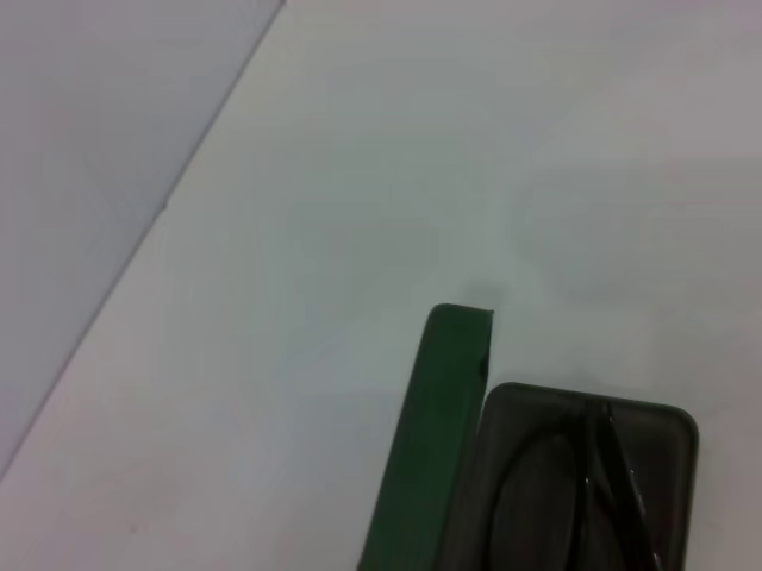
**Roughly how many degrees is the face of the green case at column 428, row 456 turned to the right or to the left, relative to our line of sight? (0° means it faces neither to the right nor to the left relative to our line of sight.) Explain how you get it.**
Normal (right, down, forward): [-0.15, -0.46, -0.88]
Result: to the left by 6°

